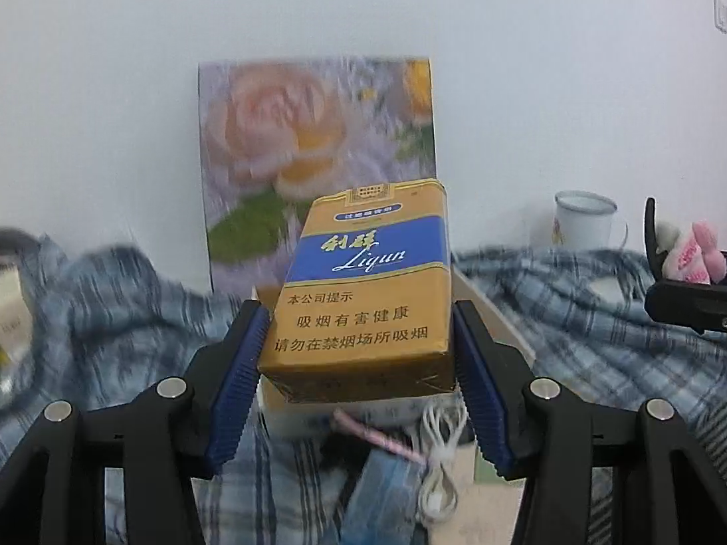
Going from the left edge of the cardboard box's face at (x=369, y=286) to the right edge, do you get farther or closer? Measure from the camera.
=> Closer
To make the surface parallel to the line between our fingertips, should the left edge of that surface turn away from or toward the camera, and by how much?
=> Turn it toward the camera by 13 degrees
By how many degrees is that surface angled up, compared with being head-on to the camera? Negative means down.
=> 45
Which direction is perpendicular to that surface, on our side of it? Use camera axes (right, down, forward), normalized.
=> (-0.20, -0.72, -0.66)
